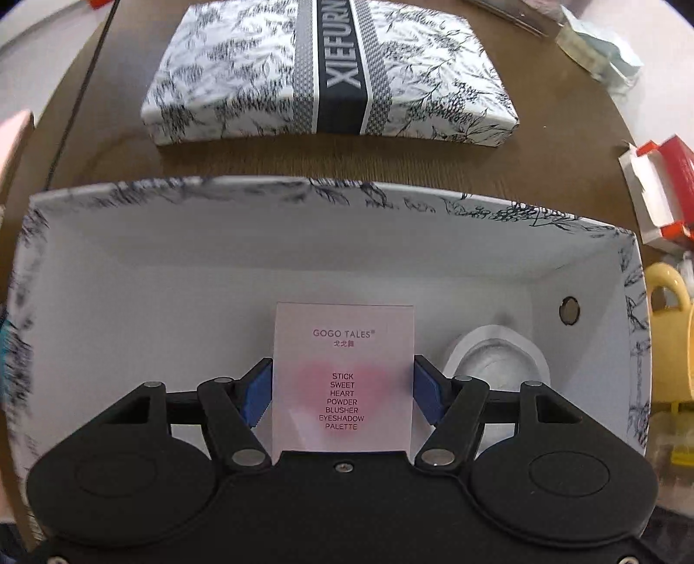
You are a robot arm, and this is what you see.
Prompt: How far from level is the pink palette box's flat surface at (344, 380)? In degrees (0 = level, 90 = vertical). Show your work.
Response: Normal (right, down, forward): [0.08, -0.34, -0.94]
Up: [0.14, -0.20, -0.97]
Result: 9 degrees

